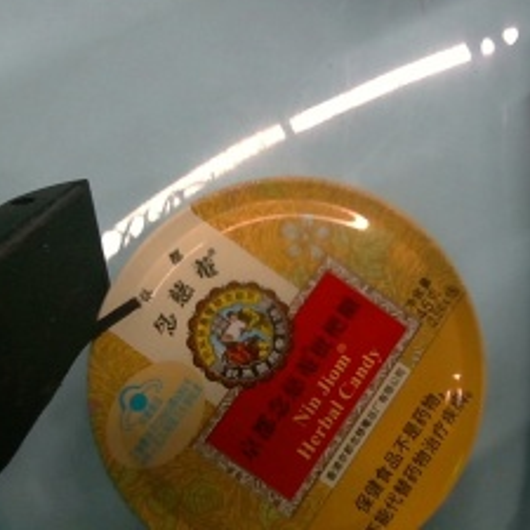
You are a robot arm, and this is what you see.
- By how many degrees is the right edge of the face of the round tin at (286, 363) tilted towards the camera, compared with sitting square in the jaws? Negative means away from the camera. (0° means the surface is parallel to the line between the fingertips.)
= -6
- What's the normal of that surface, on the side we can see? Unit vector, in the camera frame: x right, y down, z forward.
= [-0.01, -0.07, -1.00]
